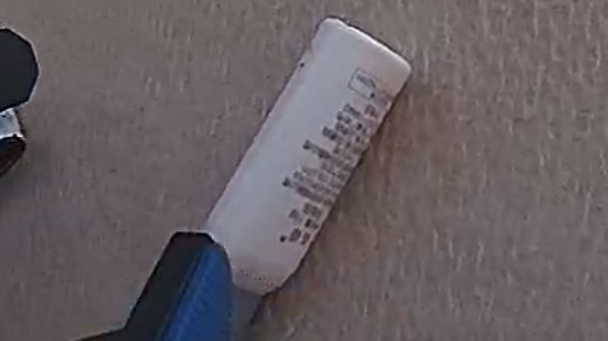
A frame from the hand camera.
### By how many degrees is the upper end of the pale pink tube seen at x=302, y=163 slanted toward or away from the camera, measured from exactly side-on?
4° toward

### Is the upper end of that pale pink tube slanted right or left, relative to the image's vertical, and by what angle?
31° right

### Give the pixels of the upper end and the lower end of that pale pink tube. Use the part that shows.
x=377, y=39 and x=227, y=288

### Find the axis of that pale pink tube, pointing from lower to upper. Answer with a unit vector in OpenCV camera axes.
[0.51, -0.85, -0.08]

